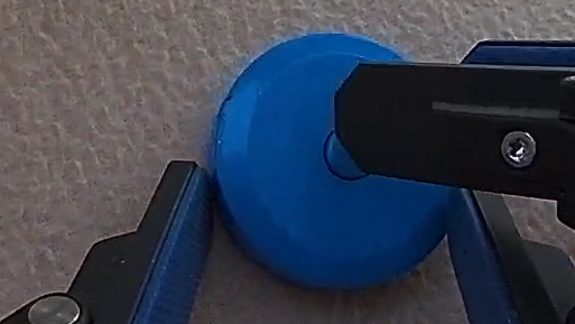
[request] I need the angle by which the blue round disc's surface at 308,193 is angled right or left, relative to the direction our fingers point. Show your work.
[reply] Normal (right, down, forward): (0.19, -0.16, -0.97)
Fingers: (0.04, -0.48, 0.88)
Result: 17 degrees right
